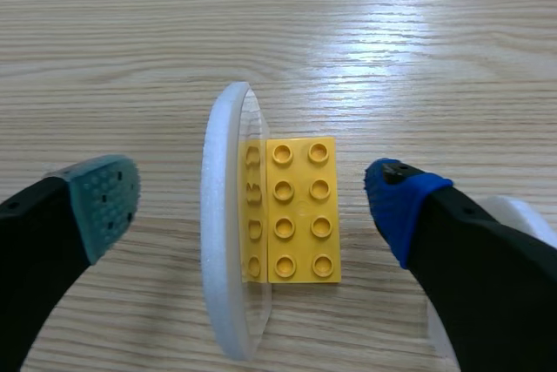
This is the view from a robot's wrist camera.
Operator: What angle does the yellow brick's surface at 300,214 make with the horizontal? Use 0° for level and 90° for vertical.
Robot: 5 degrees.
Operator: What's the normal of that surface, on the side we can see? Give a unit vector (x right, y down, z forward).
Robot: [-0.06, -0.08, -1.00]
